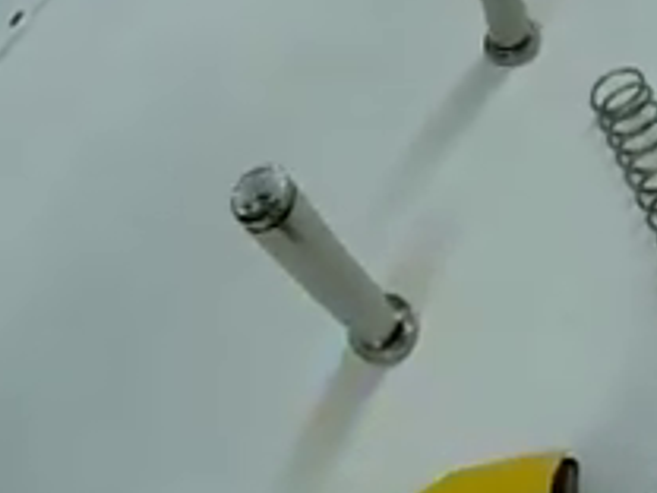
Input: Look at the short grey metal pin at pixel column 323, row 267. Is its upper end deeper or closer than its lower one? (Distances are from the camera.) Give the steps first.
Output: Ends: upper column 244, row 175; lower column 408, row 353
Axis, lower to upper (right, down, forward): (-0.43, -0.47, -0.77)
Result: closer
